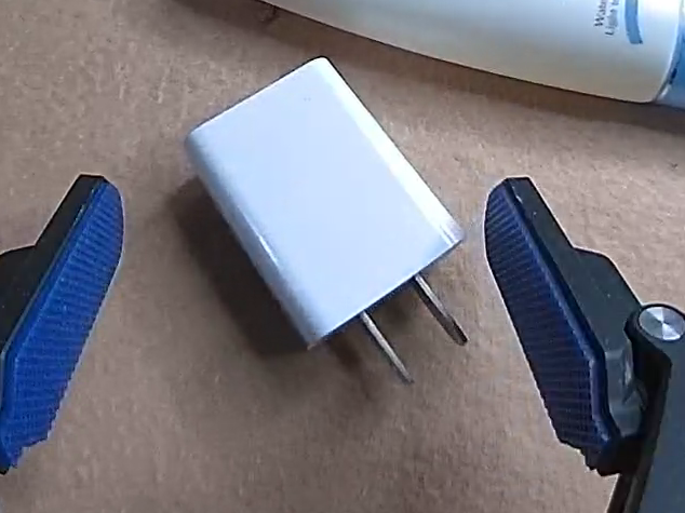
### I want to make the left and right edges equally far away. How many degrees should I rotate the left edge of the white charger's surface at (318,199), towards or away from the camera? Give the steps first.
Normal (right, down, forward): (0.03, -0.19, -0.98)
Result: 0 degrees

